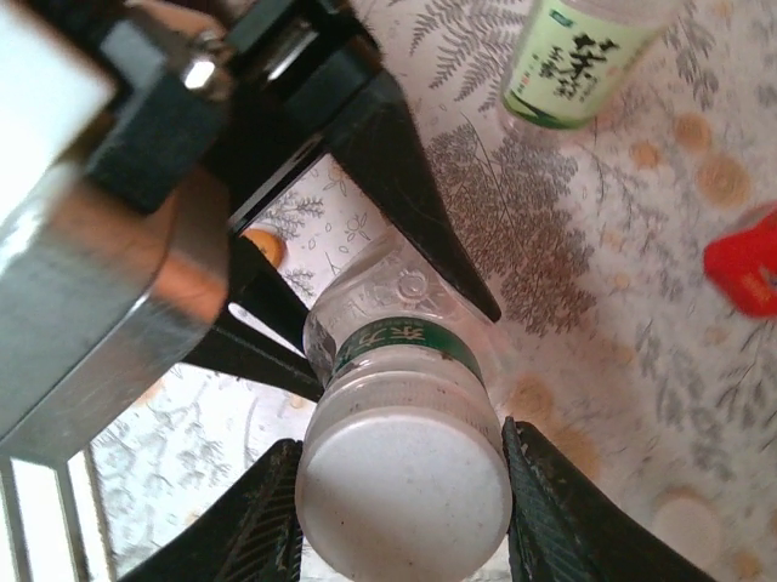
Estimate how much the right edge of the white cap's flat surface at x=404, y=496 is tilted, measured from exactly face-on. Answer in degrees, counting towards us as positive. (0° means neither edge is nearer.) 2
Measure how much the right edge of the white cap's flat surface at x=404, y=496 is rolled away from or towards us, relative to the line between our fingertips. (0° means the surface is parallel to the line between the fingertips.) Towards us by 3°.
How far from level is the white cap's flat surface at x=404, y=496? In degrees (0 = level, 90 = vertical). 21°.
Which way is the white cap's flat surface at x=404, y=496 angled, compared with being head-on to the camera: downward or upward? Downward.
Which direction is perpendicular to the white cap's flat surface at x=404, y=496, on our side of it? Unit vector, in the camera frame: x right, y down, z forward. (-0.07, 0.16, -0.99)
